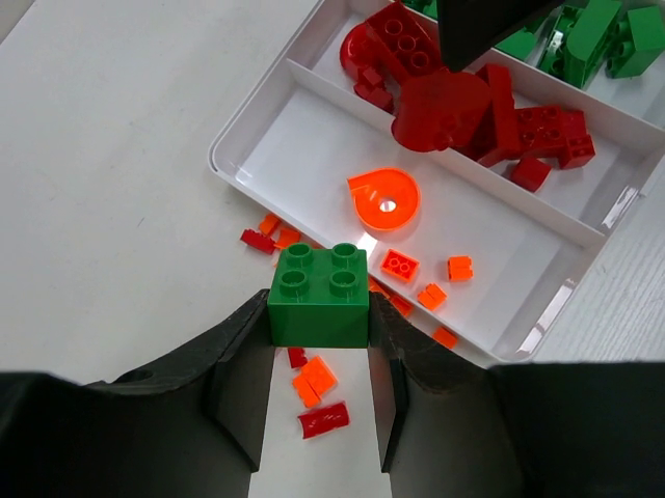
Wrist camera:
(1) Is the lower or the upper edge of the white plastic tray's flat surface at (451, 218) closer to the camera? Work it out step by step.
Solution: Normal (right, down, forward): x=-0.18, y=-0.19, z=-0.96
Result: the lower edge
